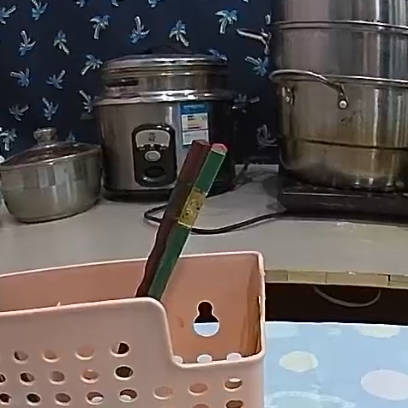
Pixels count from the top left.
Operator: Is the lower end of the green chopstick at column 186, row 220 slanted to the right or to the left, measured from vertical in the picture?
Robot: To the left
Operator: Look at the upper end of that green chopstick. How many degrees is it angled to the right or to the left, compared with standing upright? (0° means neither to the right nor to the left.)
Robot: To the right by 27 degrees
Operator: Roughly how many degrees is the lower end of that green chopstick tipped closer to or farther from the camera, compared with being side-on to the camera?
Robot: Farther from the camera by 19 degrees
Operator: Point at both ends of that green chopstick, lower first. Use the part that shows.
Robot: column 152, row 298 and column 221, row 144
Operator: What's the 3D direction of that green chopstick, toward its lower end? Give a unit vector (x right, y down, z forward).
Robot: x=-0.38, y=0.88, z=0.28
